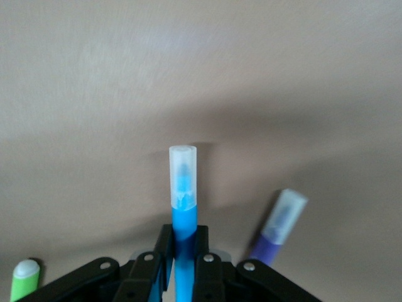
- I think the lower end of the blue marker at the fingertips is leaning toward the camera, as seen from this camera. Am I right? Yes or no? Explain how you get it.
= Ends: lower (x=183, y=301); upper (x=184, y=146)
Axis, upper to lower (right, down, forward): [-0.02, 0.99, 0.11]
Result: No
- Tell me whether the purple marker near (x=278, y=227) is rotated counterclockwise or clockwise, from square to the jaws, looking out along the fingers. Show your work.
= Ends: lower (x=259, y=264); upper (x=296, y=191)
Axis, upper to lower (right, down, forward): [-0.40, 0.91, 0.13]
Fingers: [0.00, -0.11, 0.99]
Result: Clockwise
